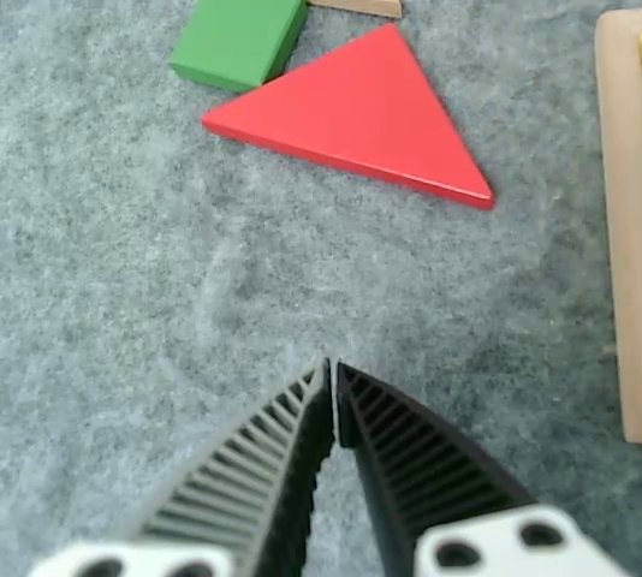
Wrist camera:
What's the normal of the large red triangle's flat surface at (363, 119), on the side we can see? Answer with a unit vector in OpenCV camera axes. (-0.24, -0.27, -0.93)
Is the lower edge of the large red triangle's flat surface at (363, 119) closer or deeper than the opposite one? closer
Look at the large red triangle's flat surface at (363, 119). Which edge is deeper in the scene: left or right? left
